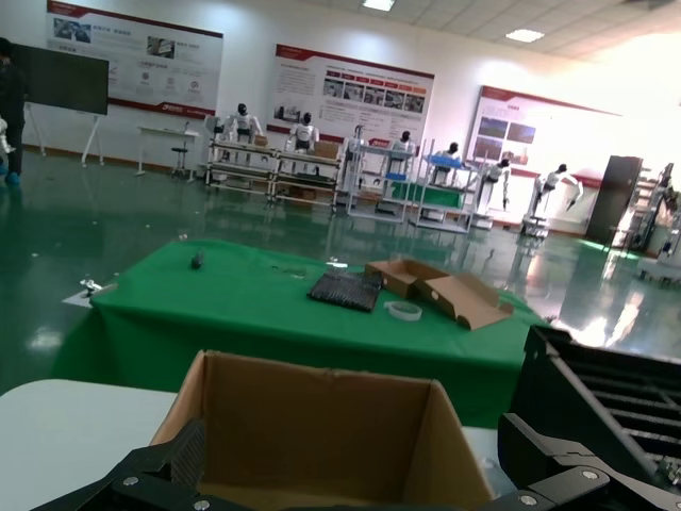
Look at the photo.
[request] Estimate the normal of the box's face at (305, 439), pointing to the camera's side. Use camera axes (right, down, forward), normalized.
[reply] [0.04, 0.26, -0.96]
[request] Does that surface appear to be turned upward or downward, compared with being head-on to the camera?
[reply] downward
